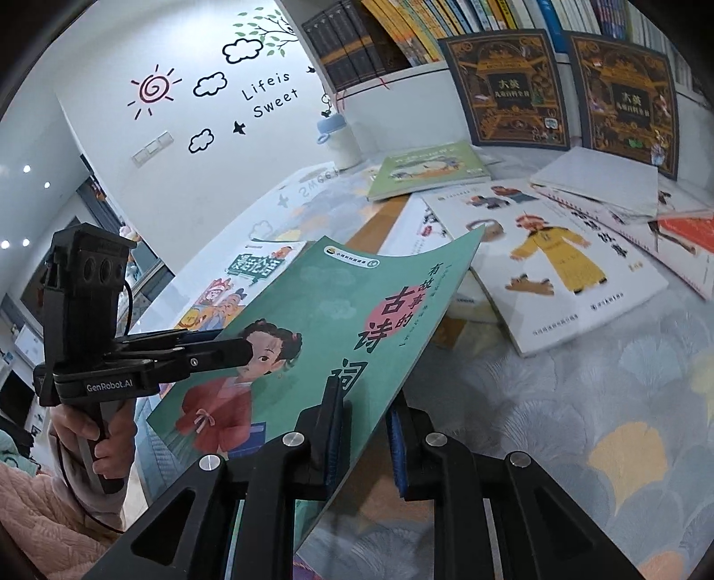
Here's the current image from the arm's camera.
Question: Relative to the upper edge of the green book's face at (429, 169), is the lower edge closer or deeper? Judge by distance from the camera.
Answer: closer

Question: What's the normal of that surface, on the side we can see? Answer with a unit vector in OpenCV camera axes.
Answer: x=-0.36, y=-0.73, z=-0.58

